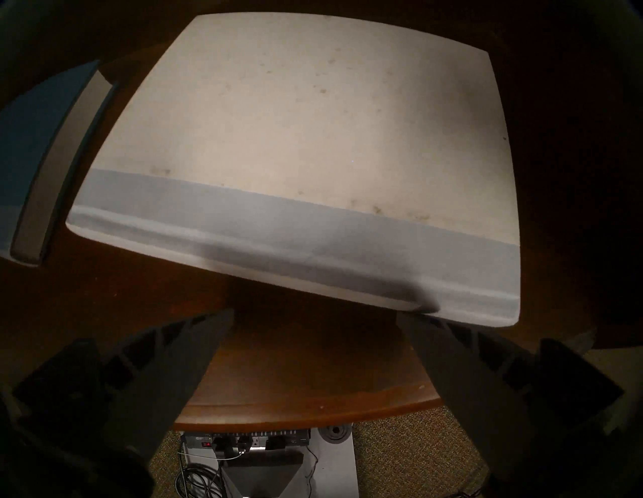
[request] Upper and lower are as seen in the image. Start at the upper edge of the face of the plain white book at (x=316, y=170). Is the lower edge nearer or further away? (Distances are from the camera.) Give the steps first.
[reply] Normal (right, down, forward): (0.02, -0.27, -0.96)
Result: nearer
